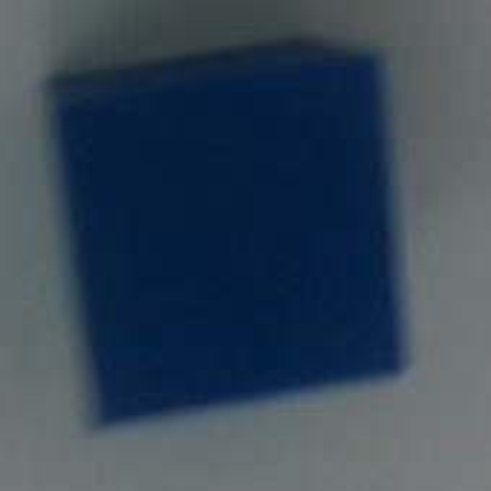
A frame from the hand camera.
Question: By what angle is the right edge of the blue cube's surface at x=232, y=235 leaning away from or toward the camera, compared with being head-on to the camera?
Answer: 8° away

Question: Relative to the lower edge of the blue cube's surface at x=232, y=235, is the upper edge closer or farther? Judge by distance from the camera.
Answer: closer

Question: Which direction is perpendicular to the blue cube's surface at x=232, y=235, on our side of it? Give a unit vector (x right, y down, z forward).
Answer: x=0.15, y=0.21, z=-0.97

